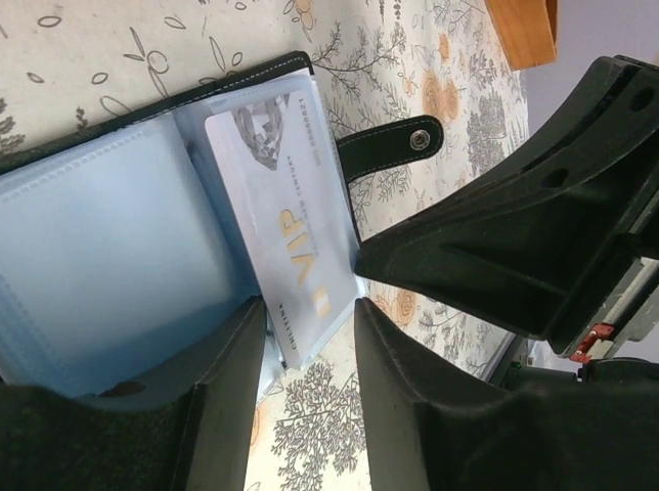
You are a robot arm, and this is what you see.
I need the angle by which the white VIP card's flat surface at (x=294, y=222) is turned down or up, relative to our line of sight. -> 3 deg up
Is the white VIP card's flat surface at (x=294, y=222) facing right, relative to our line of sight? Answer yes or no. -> Yes
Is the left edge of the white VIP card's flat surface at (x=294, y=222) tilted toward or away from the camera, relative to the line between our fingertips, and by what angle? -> 54 deg toward
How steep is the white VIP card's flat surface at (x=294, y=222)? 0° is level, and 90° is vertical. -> 1 deg
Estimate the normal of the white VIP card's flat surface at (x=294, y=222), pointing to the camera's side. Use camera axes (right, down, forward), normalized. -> [0.82, 0.00, -0.57]
